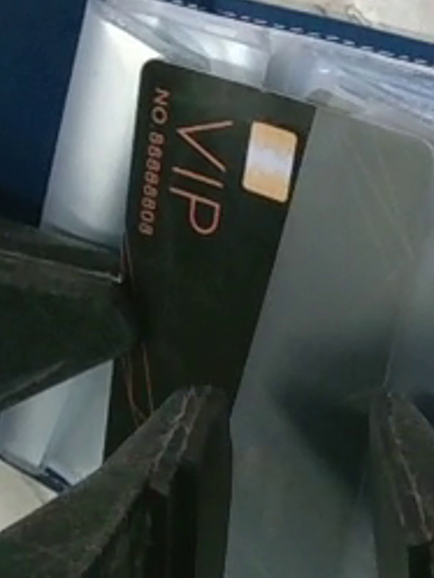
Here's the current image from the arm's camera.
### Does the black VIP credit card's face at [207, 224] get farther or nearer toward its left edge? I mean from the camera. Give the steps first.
Normal (right, down, forward): [-0.56, 0.18, -0.81]
Result: Farther

